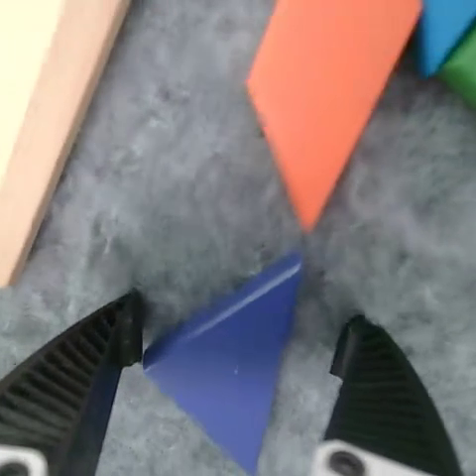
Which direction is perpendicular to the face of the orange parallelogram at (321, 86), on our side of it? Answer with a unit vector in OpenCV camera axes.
(0.06, 0.34, -0.94)
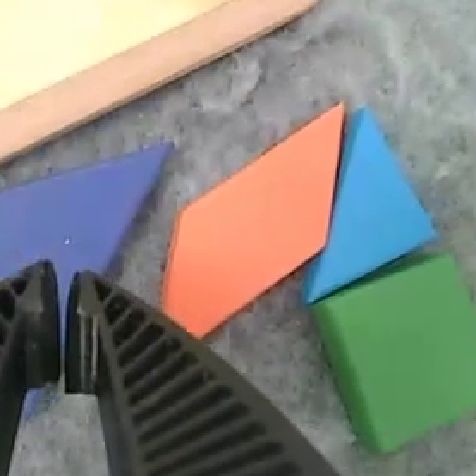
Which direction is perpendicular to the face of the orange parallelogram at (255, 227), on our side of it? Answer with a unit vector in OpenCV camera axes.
(0.31, -0.07, -0.95)
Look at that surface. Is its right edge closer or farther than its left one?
farther
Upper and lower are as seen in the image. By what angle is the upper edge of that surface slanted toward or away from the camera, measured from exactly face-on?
away by 5°
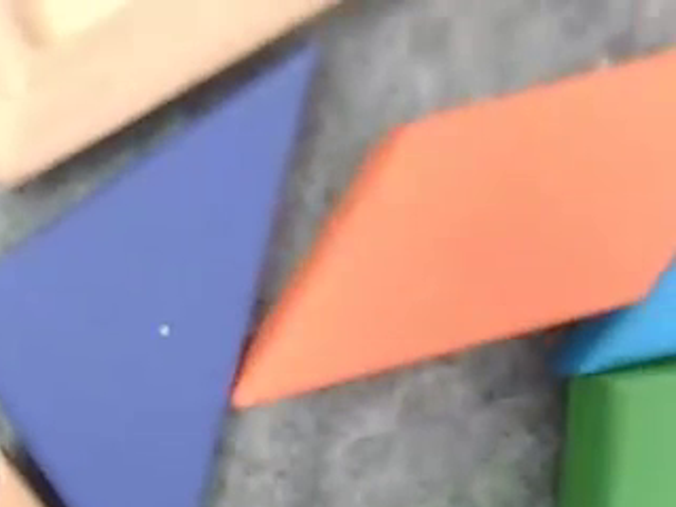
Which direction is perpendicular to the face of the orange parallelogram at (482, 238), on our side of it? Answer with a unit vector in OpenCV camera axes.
(0.38, 0.04, -0.92)
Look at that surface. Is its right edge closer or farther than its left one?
farther
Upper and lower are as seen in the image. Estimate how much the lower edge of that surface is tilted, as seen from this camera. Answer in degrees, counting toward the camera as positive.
-3
